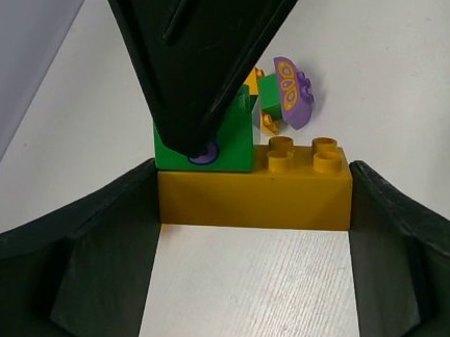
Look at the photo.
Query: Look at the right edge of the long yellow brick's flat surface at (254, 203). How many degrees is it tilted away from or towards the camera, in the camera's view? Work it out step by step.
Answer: Normal (right, down, forward): (-0.16, 0.45, -0.88)
Result: 6 degrees towards.
